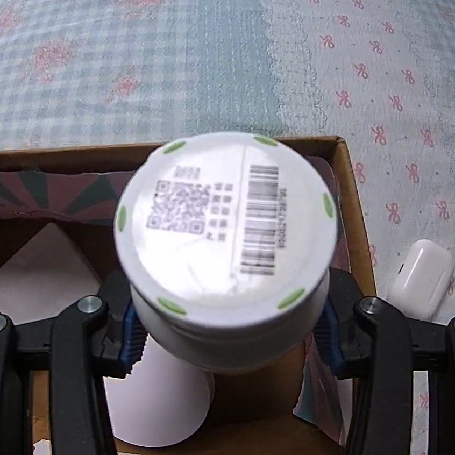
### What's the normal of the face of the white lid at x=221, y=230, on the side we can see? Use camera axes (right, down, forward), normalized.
x=-0.04, y=-0.40, z=-0.92

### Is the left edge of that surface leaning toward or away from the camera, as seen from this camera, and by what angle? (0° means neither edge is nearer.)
Away by 4°

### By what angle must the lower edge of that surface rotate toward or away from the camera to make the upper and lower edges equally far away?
Turn it away from the camera by 23°

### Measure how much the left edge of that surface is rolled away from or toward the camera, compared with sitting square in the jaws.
Away by 2°

